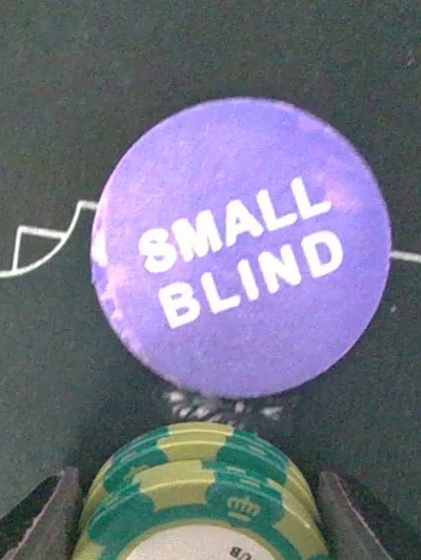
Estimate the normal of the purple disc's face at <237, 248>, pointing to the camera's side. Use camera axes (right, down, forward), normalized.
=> x=-0.02, y=0.07, z=-1.00
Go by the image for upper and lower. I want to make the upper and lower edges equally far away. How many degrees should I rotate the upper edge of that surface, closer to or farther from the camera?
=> Turn it farther from the camera by 1 degree.
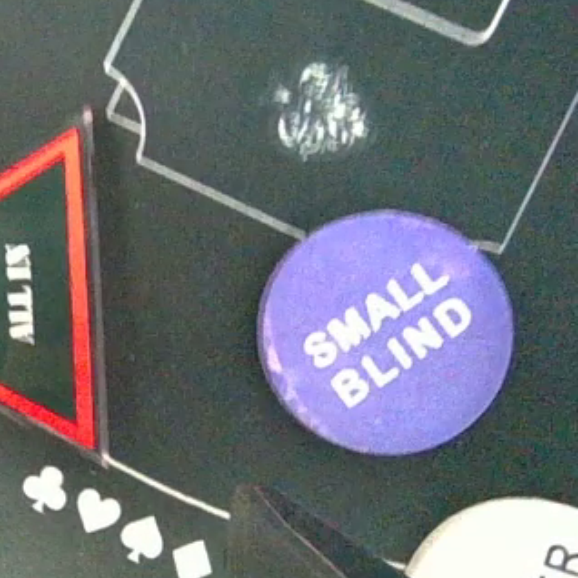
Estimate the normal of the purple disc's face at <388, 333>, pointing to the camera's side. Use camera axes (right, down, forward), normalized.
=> x=0.30, y=-0.03, z=-0.95
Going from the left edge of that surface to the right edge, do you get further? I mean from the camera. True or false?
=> True.
